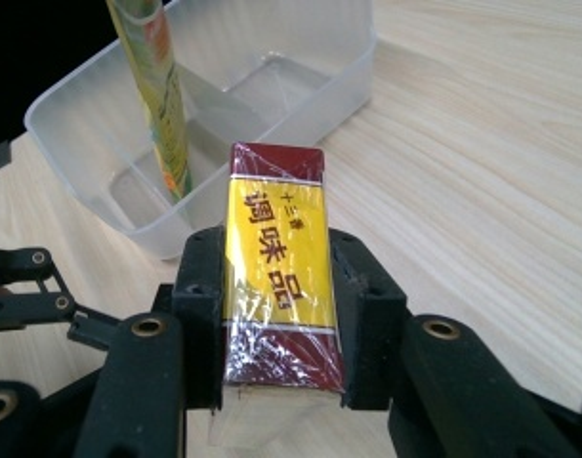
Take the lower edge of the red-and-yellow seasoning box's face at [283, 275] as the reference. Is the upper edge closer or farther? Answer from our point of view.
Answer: Farther
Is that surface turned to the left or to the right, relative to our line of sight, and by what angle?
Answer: 11° right
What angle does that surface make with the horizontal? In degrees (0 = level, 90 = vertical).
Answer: 22°
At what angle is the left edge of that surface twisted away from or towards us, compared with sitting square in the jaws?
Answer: 3° towards
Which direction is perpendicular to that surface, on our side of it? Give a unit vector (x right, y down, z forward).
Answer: (0.18, -0.53, -0.83)
